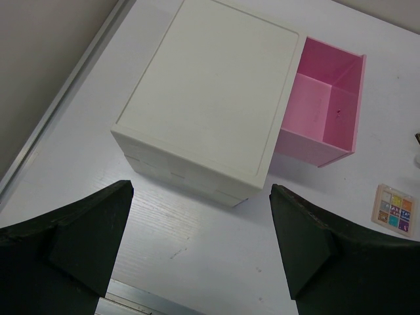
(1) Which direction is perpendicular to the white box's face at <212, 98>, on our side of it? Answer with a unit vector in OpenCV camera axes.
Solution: x=0.12, y=-0.29, z=-0.95
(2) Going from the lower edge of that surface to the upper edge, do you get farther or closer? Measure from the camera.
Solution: Farther
